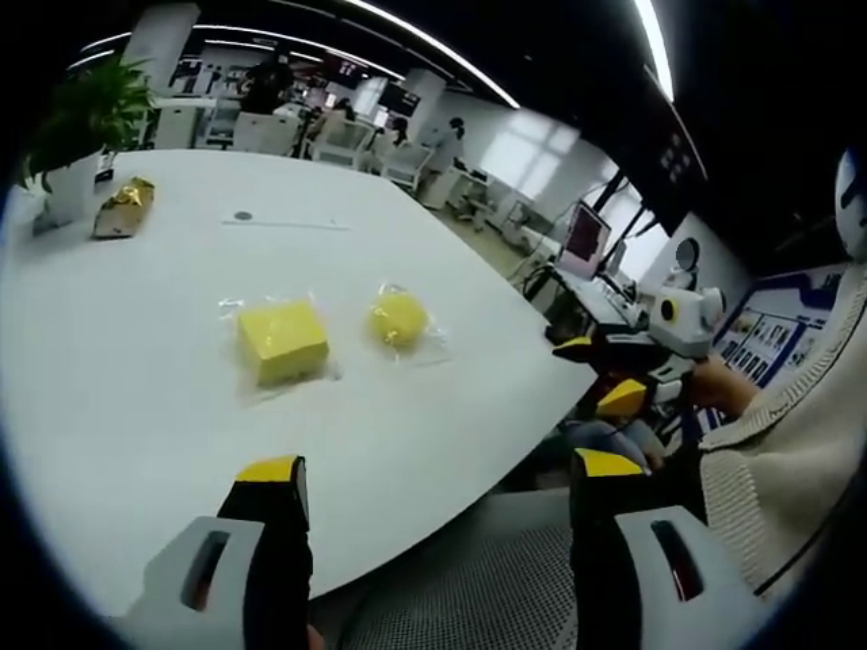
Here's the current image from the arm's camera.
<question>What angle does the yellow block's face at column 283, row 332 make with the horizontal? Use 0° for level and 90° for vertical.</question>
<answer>2°</answer>
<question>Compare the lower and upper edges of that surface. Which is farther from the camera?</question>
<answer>upper</answer>
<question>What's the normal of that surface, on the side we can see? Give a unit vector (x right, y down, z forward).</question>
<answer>[0.43, -0.72, -0.54]</answer>
